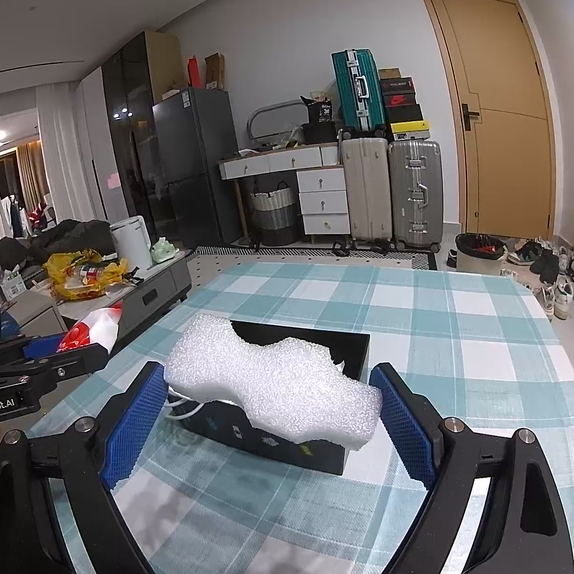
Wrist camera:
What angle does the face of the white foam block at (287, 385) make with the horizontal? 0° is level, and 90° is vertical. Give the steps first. Normal (right, down, forward): x=-0.03, y=-0.60, z=-0.80
Up: x=-0.12, y=-0.89, z=-0.43
Result: 28°
